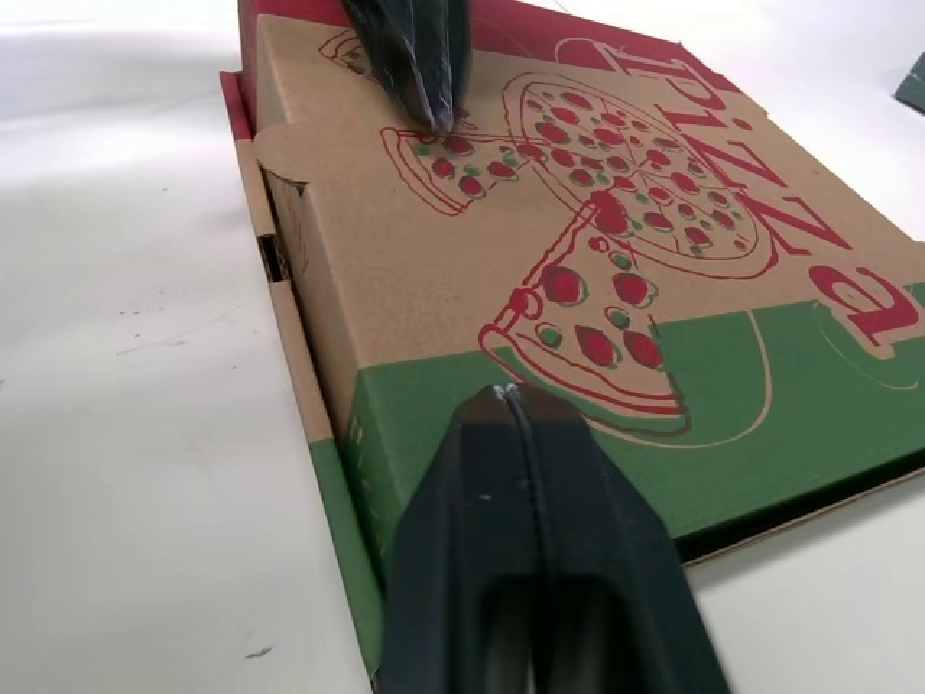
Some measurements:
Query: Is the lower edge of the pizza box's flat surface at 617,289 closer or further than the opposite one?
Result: closer
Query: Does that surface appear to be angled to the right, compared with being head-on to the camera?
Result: yep
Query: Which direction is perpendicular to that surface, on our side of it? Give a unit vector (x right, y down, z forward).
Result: [0.31, -0.60, -0.73]
